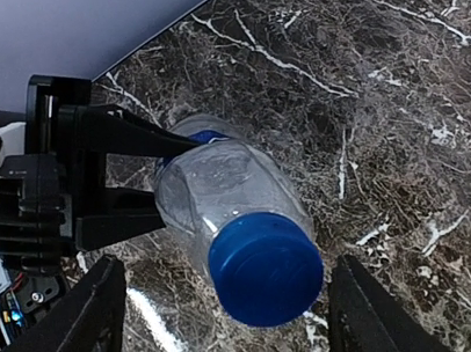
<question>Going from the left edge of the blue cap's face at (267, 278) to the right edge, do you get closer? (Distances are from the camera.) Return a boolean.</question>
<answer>false</answer>
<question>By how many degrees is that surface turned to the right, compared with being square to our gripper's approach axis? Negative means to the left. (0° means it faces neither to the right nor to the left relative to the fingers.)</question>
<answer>9</answer>
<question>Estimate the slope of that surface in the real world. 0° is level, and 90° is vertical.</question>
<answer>40 degrees</answer>
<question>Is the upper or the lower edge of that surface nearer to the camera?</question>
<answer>the upper edge</answer>
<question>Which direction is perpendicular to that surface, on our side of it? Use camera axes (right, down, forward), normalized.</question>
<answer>[0.16, 0.22, -0.96]</answer>
